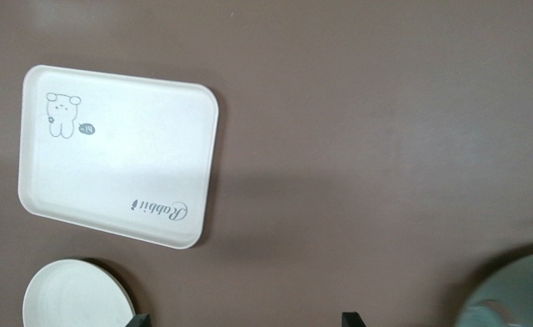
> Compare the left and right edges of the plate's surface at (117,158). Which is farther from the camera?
left
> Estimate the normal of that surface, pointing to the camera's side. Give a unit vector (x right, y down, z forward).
(-0.23, -0.01, -0.97)
